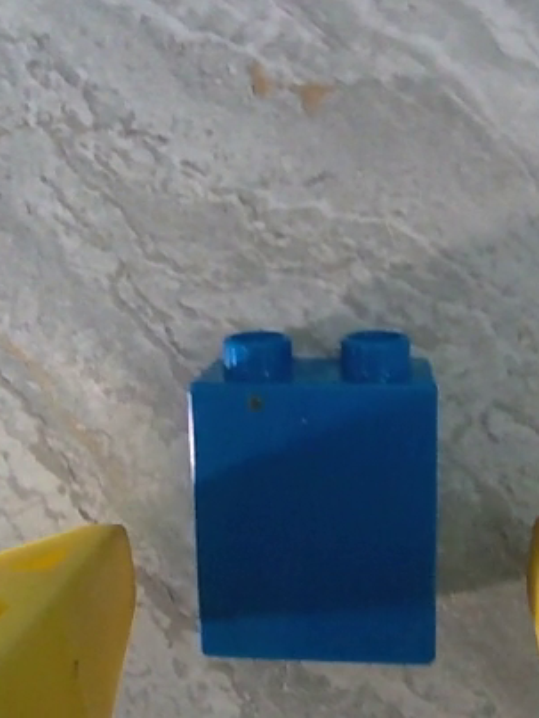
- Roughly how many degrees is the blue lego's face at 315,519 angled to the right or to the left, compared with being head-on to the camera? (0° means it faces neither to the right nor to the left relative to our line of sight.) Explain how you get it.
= Normal (right, down, forward): (-0.14, 0.22, -0.96)
Result: 5° left.
